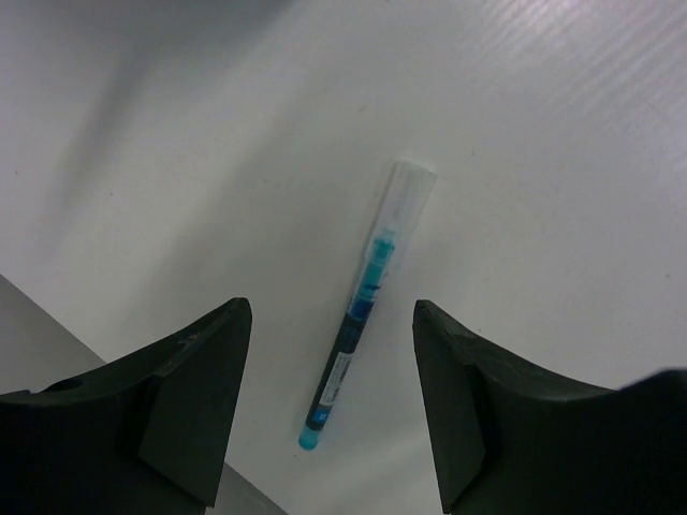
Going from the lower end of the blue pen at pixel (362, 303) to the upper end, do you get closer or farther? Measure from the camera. closer
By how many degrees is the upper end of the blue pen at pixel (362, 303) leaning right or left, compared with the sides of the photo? 22° right
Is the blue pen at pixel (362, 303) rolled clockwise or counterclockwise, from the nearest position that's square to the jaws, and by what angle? 23° clockwise
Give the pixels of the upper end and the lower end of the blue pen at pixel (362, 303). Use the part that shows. (418, 165) and (302, 448)
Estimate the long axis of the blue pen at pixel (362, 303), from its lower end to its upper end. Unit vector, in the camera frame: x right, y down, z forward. (0.34, -0.89, -0.30)
